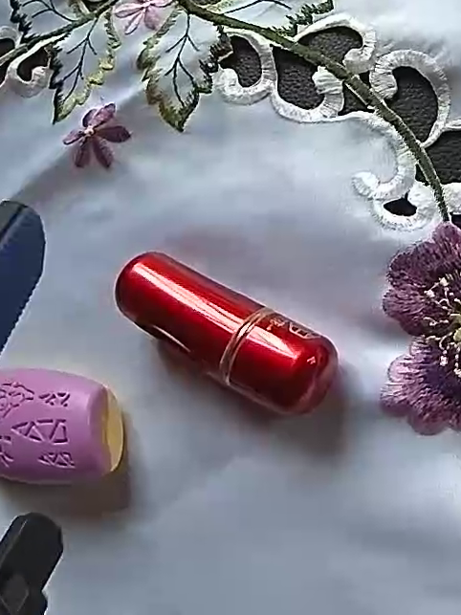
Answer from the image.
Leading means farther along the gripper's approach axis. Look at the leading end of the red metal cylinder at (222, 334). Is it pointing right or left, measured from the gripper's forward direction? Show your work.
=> Ends: left (122, 269); right (326, 393)
Axis, right to left (right, down, forward): [-0.77, -0.46, 0.45]
Fingers: [0.05, -0.65, 0.76]
Result: left
